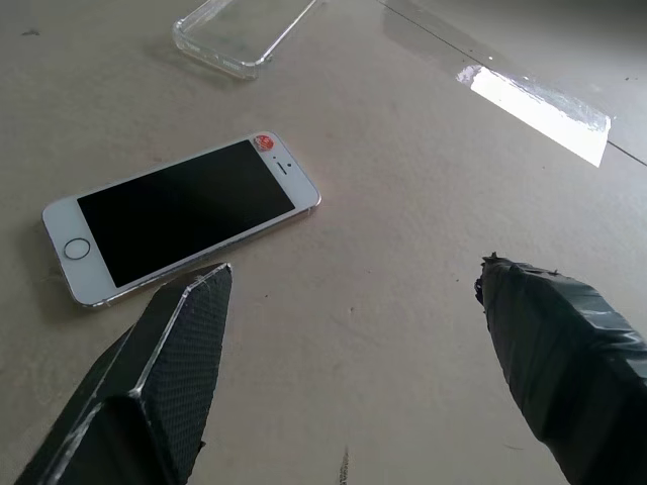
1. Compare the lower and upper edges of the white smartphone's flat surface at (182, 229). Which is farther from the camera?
The upper edge
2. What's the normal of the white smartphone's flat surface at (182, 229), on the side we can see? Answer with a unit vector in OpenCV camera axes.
x=0.17, y=-0.48, z=-0.86
